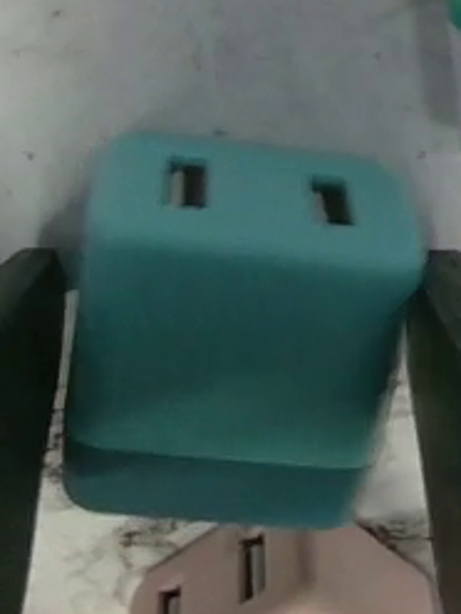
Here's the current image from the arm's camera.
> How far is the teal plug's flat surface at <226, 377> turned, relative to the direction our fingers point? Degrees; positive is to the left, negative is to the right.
-5
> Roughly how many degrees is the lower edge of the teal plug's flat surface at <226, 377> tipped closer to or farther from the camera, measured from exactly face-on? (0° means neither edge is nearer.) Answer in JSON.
{"direction": "farther", "degrees": 33}
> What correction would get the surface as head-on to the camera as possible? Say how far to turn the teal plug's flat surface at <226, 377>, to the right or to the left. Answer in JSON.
{"turn": "left", "degrees": 3}
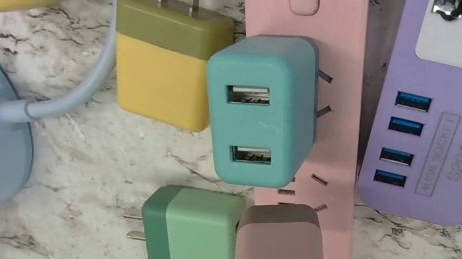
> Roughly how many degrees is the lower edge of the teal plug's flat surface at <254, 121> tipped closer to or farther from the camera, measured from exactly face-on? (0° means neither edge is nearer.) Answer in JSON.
{"direction": "farther", "degrees": 17}
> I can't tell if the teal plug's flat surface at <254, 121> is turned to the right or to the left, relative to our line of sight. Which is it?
Left
